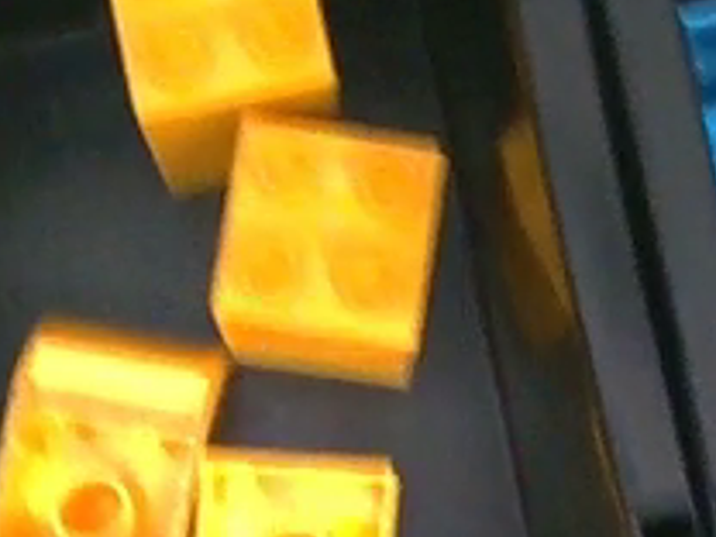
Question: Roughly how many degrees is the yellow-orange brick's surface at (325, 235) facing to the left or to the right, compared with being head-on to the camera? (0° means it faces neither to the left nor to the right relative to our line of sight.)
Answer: Left by 2 degrees

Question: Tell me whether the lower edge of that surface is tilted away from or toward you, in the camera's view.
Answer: Toward

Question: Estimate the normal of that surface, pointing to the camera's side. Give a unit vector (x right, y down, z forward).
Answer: (-0.02, -0.26, -0.97)

